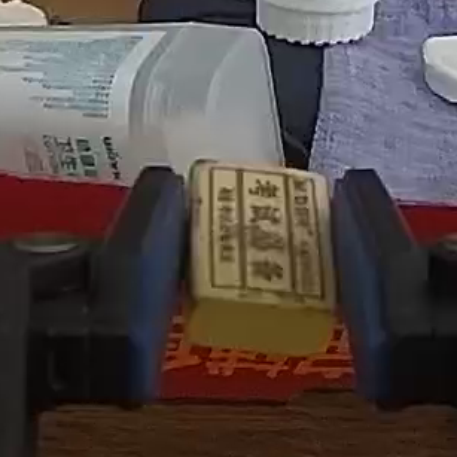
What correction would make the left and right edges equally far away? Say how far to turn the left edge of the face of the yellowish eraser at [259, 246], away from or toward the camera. Turn it 8 degrees away from the camera
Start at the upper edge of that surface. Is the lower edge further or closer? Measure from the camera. Closer
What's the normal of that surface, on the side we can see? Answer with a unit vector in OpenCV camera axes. x=0.09, y=-0.62, z=-0.78
